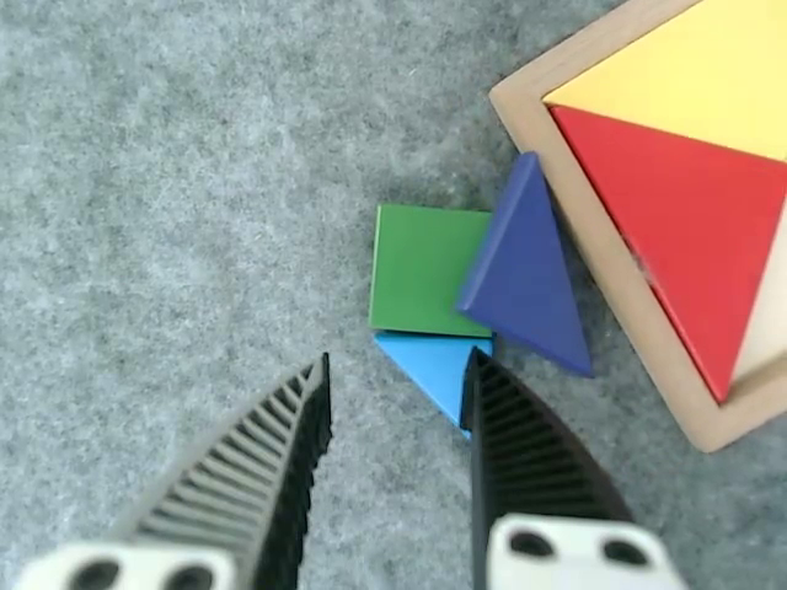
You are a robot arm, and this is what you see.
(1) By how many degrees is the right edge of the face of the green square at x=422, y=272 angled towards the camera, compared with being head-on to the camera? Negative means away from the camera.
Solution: -7
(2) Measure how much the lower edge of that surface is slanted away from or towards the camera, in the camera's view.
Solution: Towards by 7 degrees
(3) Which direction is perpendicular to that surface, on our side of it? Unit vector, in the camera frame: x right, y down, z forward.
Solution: x=0.06, y=-0.07, z=-1.00
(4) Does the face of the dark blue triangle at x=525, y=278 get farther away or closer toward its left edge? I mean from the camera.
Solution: Closer
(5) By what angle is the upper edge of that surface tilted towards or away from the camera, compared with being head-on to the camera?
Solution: Away by 3 degrees
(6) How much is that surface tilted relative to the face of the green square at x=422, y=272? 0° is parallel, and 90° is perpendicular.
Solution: 13 degrees
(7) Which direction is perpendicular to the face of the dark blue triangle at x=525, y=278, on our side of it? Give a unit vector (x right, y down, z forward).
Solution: x=0.28, y=-0.02, z=-0.96
